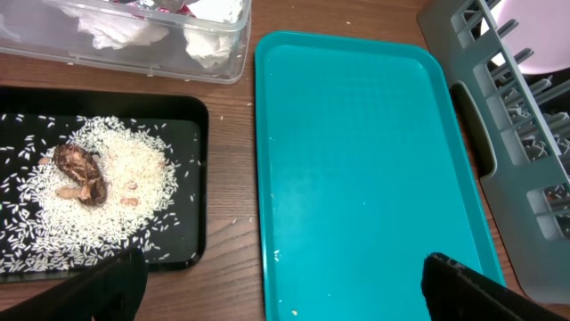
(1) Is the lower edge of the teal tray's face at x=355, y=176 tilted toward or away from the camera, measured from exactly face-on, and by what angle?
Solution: 19° toward the camera
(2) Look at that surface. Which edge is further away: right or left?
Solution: the right edge
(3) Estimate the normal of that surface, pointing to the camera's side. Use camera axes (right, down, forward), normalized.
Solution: [0.21, -0.34, -0.92]
